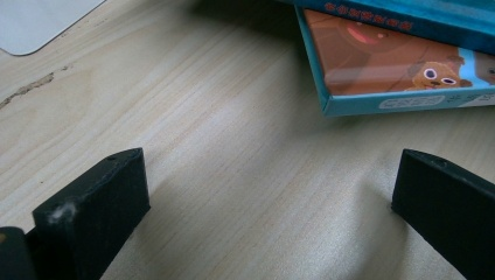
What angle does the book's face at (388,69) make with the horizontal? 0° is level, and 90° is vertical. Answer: 0°.
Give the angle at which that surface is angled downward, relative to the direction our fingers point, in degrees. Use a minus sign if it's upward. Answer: -45
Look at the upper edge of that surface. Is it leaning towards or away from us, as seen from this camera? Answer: Away.
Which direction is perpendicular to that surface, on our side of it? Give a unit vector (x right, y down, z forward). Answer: (0.00, -0.45, -0.89)
